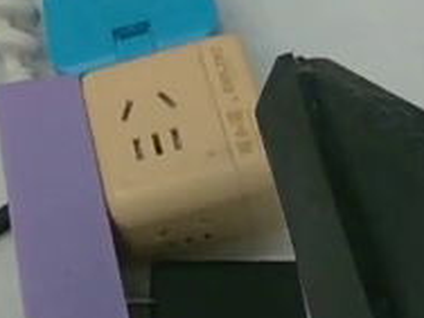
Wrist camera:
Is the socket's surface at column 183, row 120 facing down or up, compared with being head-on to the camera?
Up
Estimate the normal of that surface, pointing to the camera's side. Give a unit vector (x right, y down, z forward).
x=-0.07, y=-0.39, z=-0.92
